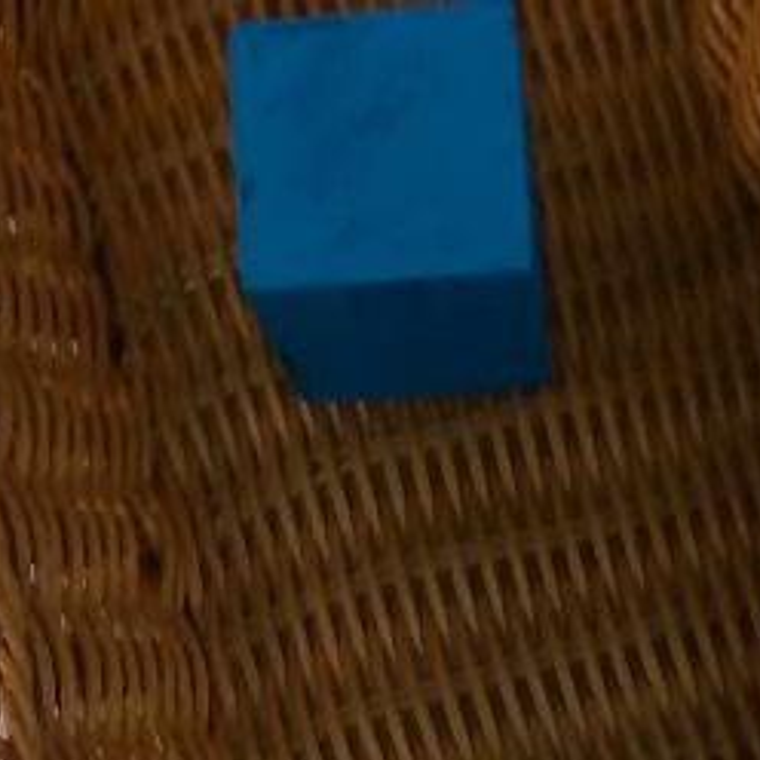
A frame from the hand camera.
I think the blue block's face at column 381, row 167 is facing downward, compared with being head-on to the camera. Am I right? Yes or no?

No.

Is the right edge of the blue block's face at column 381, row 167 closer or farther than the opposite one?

Closer.

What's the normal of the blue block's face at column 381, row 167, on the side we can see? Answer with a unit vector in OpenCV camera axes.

[-0.16, -0.41, -0.90]

